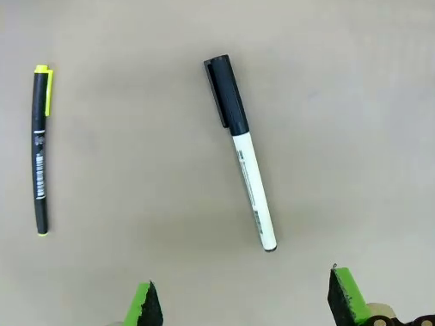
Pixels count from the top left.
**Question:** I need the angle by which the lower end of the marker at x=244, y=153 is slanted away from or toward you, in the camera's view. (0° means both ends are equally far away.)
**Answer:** Away by 18°.

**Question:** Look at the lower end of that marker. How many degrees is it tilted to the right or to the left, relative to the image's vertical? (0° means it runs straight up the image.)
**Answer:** Right by 16°.

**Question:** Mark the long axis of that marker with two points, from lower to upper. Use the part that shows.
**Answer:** x=272, y=250 and x=215, y=57

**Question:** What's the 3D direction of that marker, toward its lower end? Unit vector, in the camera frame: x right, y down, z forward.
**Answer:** (0.30, 0.91, 0.28)

